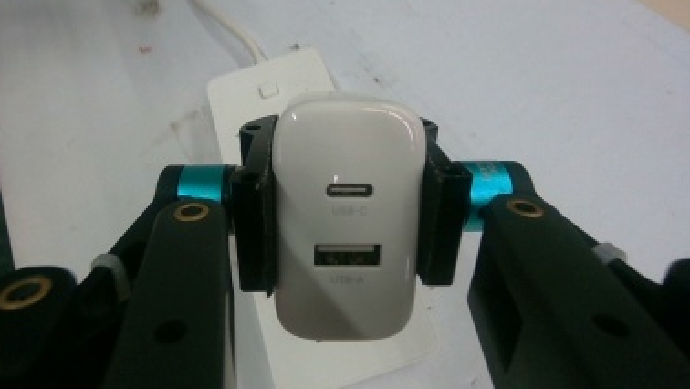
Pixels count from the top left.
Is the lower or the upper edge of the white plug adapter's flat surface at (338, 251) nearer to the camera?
upper

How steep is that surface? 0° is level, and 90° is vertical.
39°

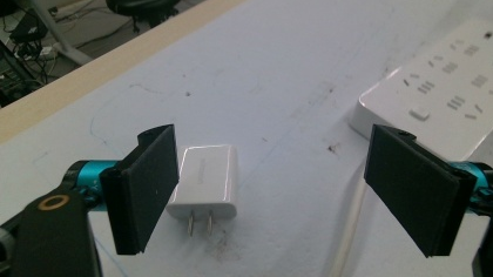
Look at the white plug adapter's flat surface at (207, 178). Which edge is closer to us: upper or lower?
lower

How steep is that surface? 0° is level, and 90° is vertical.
2°

